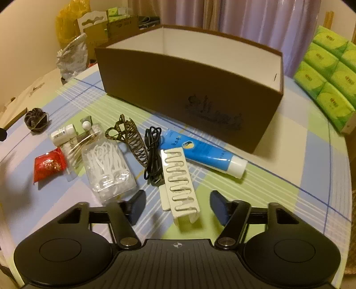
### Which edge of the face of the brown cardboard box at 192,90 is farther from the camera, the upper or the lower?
lower

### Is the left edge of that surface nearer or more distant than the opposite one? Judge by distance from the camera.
more distant

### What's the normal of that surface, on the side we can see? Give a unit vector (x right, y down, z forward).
x=-0.51, y=0.67, z=-0.54

